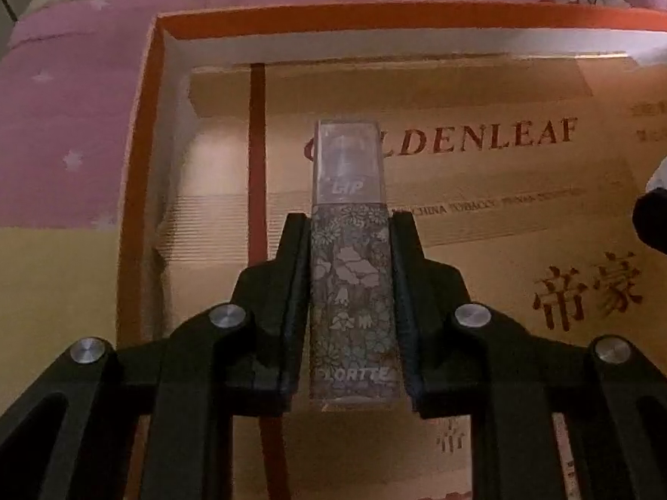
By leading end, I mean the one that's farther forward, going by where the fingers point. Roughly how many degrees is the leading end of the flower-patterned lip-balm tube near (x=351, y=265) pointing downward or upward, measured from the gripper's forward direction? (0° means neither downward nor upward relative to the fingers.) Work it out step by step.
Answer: Ends: upper (x=348, y=120); lower (x=355, y=408)
Axis, lower to upper (right, down, forward): x=0.00, y=-0.96, z=0.29
Fingers: x=0.03, y=-0.55, z=0.84
Result: 40 deg up
